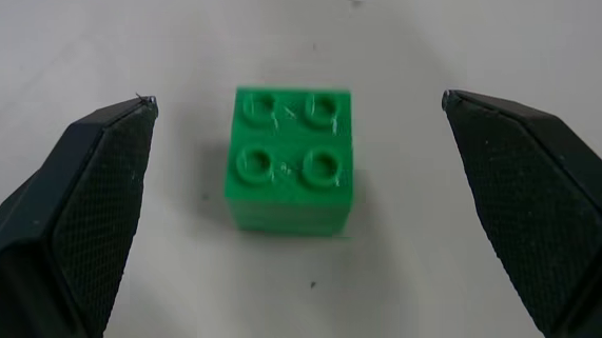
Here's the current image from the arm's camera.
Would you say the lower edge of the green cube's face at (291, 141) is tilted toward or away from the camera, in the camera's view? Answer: toward
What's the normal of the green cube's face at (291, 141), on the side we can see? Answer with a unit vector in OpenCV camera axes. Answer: [0.02, -0.31, -0.95]
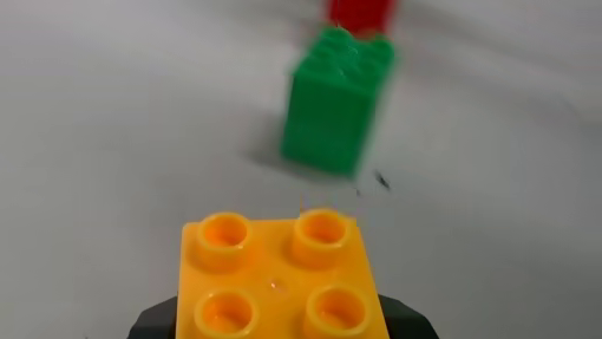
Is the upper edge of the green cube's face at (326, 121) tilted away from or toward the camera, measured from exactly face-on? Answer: toward
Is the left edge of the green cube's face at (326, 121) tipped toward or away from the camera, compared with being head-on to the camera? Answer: away
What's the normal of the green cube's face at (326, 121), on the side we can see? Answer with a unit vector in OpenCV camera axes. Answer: [-0.27, 0.57, -0.78]
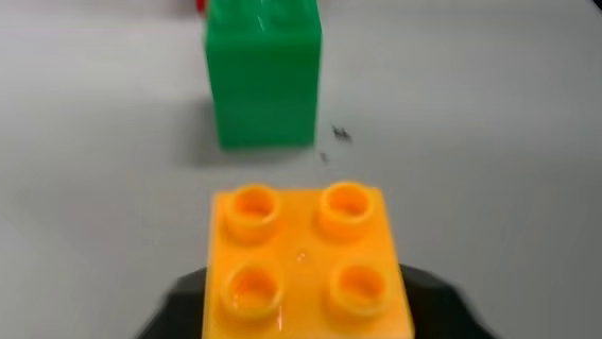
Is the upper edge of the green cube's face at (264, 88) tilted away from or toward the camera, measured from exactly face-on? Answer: toward
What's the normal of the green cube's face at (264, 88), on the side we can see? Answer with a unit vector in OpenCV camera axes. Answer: [0.08, 0.70, -0.71]
